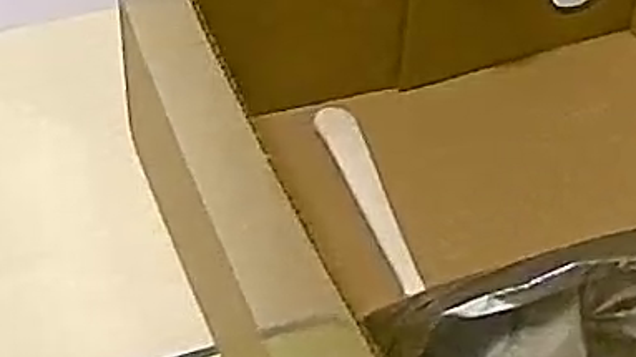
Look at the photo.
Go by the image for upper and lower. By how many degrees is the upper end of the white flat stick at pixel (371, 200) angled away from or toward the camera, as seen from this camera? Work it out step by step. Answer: Ends: upper (328, 106); lower (416, 294)
Axis, lower to upper (right, down, forward): [-0.30, -0.69, 0.66]
Result: 40° away
